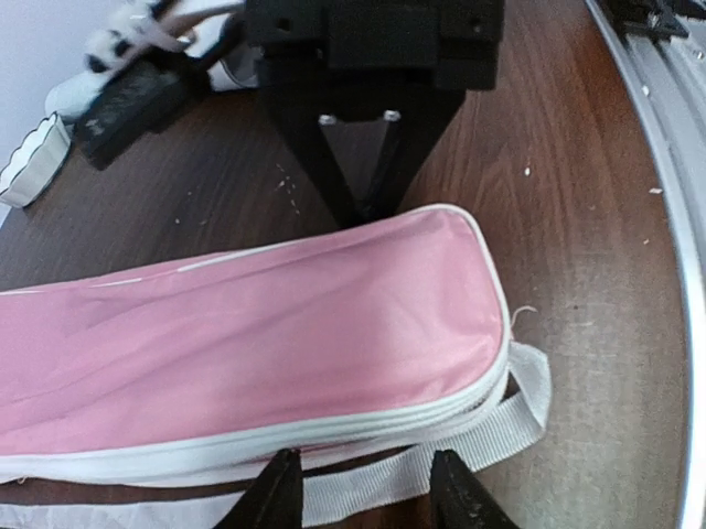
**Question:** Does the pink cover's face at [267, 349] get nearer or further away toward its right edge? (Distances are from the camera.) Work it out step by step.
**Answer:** Normal (right, down, forward): (-0.27, -0.50, -0.83)
Result: Nearer

